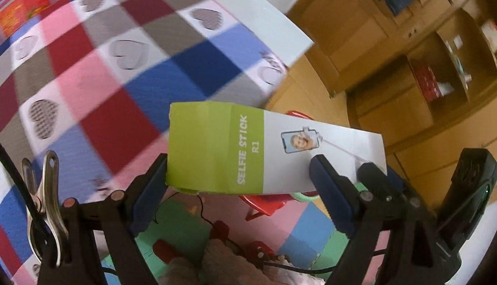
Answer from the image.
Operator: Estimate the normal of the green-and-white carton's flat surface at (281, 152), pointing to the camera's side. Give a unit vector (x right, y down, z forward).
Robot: [0.44, -0.26, -0.86]
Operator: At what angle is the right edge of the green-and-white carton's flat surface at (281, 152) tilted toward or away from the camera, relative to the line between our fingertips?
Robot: Away by 23°.
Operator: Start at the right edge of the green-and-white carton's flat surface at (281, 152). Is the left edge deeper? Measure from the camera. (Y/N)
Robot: N
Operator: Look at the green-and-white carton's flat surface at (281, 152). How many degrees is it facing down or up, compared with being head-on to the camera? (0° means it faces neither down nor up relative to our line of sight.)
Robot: Up by 16°.
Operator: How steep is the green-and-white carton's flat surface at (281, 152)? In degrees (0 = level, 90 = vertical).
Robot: 2°.
